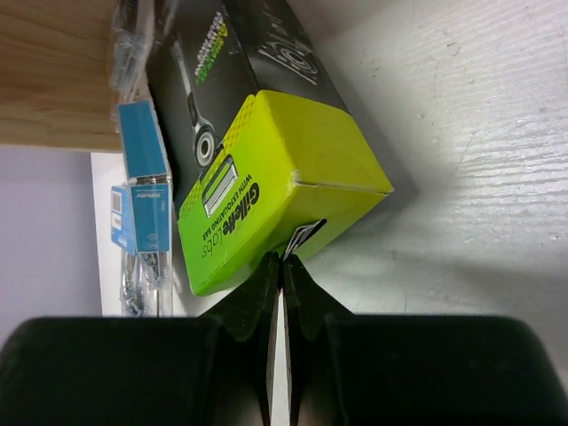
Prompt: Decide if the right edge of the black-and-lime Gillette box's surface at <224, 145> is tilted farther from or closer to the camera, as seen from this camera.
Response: Closer.

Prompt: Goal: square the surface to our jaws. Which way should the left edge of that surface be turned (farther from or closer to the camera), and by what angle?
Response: Turn it closer to the camera by 51 deg.

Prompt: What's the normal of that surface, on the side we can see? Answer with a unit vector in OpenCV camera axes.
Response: (-0.77, -0.03, -0.64)

